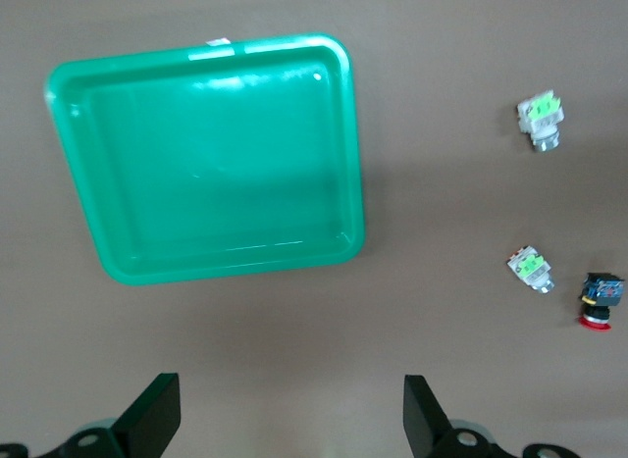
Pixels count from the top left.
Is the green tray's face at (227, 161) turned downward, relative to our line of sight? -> yes
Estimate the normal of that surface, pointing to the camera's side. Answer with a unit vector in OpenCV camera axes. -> [0.01, 0.33, -0.95]
